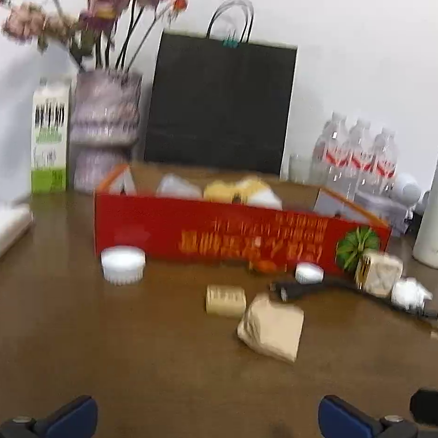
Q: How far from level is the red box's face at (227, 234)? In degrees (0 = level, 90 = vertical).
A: 88°
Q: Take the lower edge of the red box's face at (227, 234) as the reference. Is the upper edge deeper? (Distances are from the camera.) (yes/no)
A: No
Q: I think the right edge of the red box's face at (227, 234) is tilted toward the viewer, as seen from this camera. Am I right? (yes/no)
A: No
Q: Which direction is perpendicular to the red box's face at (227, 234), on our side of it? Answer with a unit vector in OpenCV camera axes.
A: [0.11, 0.32, -0.94]
